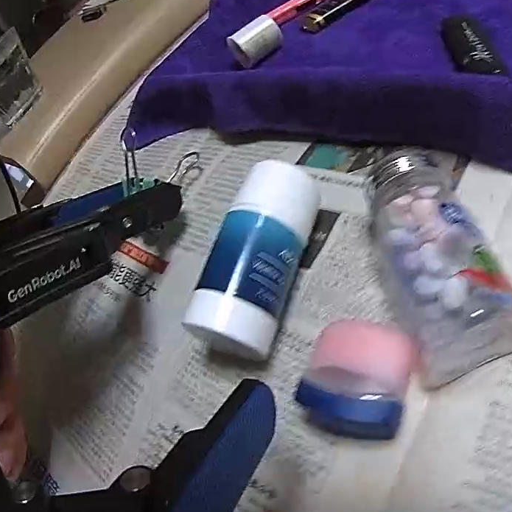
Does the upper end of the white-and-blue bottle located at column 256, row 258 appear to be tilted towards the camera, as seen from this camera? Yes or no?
no

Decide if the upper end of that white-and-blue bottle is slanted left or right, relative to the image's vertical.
right

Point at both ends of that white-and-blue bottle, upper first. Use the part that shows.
column 295, row 163 and column 222, row 354

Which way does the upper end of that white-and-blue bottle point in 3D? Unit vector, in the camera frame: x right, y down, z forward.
[0.35, -0.87, 0.35]

